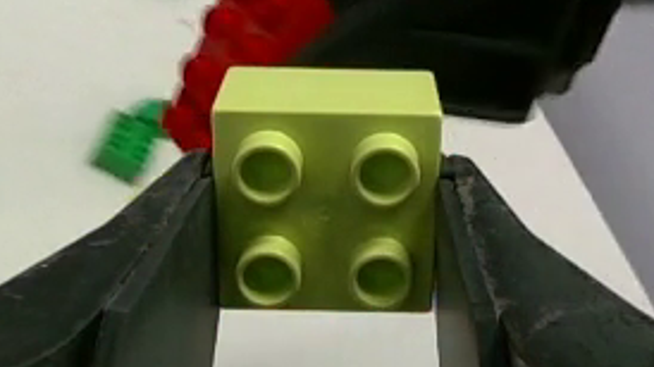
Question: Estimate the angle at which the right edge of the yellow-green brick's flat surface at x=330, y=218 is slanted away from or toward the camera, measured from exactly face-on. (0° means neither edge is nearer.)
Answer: toward the camera by 2°

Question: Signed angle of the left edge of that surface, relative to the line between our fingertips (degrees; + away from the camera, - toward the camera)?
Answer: -1

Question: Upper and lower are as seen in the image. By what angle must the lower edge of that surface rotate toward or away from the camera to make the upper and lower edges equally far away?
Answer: turn it toward the camera by 27°

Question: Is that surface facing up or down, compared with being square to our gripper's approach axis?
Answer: up

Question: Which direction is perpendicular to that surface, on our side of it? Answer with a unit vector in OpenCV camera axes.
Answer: (-0.04, 0.42, -0.90)

